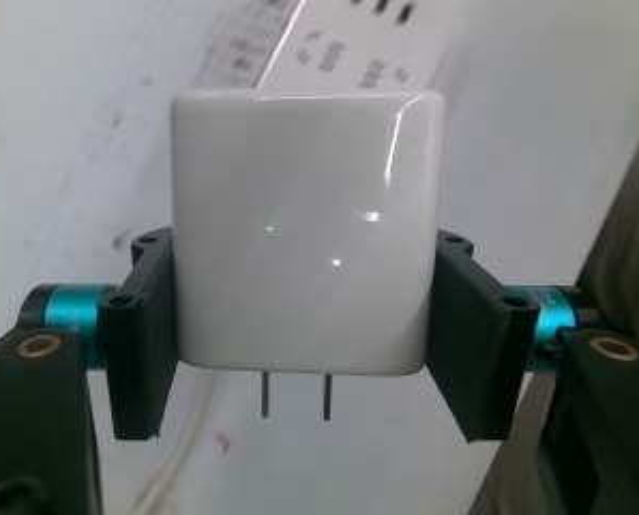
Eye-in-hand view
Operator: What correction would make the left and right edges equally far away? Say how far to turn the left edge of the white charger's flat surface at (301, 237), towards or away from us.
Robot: Turn it away from us by 1 deg
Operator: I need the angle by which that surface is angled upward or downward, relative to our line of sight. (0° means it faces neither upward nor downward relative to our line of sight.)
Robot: Down by 9 deg
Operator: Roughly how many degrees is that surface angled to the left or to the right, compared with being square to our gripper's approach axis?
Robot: Left by 5 deg
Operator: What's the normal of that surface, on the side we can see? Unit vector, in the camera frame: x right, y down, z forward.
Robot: x=0.05, y=0.19, z=-0.98
